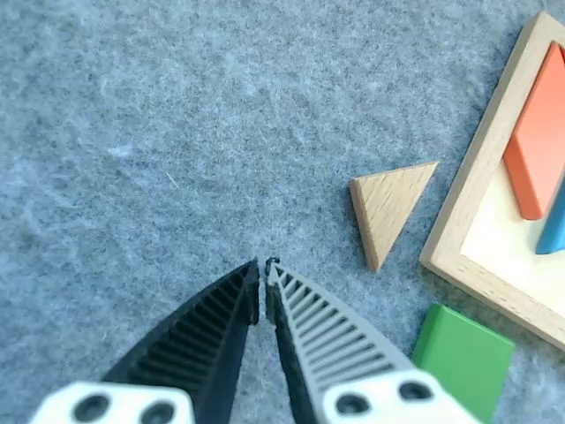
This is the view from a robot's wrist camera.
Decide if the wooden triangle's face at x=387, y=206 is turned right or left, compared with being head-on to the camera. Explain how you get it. Normal (right, down, forward): (0.20, -0.09, -0.97)
Result: right
